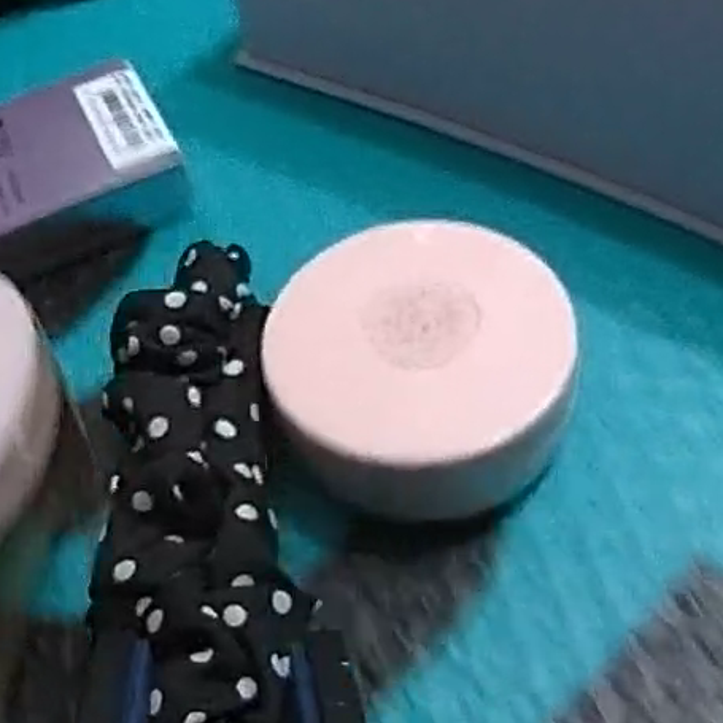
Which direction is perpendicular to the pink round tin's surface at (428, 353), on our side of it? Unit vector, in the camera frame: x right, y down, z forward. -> (-0.10, -0.57, -0.82)
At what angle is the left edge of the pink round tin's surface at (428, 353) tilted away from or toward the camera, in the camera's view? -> 3° away from the camera.
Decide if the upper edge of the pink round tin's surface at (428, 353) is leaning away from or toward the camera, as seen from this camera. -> Away from the camera.
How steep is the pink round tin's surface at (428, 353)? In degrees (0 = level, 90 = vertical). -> 5°.
